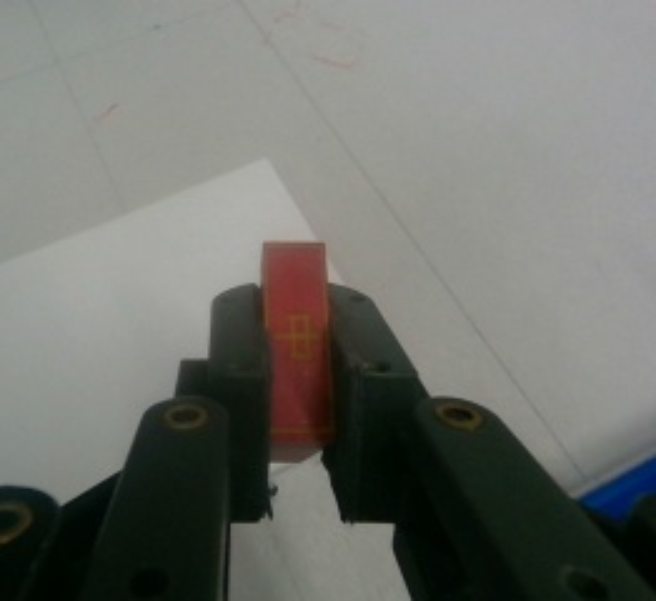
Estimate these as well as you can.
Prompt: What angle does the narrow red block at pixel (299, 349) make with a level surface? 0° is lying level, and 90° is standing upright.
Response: 4°

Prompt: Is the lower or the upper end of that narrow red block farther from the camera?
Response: upper

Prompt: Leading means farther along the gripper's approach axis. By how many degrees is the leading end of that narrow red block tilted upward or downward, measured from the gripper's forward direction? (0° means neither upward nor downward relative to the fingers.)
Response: up by 50°

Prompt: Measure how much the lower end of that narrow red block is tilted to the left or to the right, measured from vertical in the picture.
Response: right by 2°

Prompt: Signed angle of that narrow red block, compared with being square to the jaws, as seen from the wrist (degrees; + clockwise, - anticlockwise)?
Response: 0

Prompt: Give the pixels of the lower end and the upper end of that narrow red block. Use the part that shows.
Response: (304, 462) and (294, 240)

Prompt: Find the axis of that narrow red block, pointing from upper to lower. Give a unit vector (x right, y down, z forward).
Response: [0.06, 0.92, -0.38]

